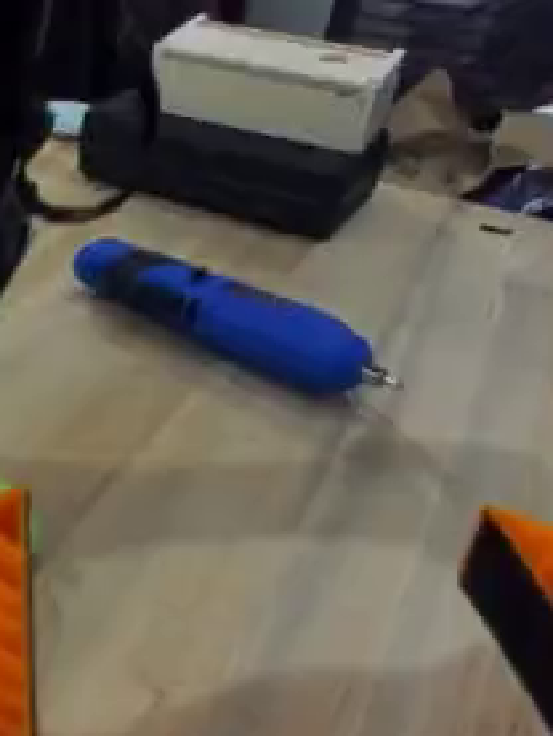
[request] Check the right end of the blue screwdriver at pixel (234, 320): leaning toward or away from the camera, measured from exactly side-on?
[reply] toward
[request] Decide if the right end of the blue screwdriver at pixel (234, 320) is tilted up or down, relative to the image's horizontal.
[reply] down
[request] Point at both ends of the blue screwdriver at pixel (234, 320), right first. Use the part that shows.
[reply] (398, 390) and (78, 252)
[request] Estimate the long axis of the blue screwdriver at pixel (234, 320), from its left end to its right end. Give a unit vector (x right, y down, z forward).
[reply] [0.83, 0.40, -0.39]
